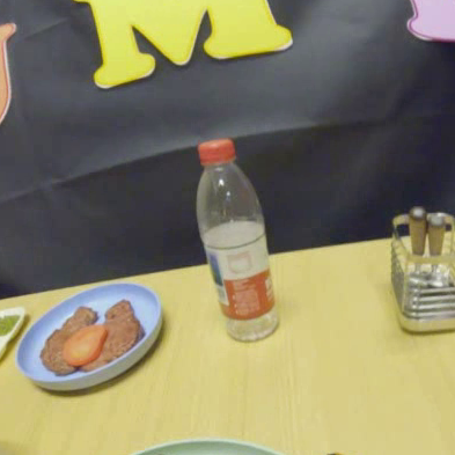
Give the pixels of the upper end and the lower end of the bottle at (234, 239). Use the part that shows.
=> (216, 139) and (253, 340)
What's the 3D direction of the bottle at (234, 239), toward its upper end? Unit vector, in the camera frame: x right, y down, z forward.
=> x=-0.16, y=-0.96, z=-0.22
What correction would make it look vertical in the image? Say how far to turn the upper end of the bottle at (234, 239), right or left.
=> Turn it right by 11°.
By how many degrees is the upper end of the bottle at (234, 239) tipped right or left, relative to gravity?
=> Right by 3°.
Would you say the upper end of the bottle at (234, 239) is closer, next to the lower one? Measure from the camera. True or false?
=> True.
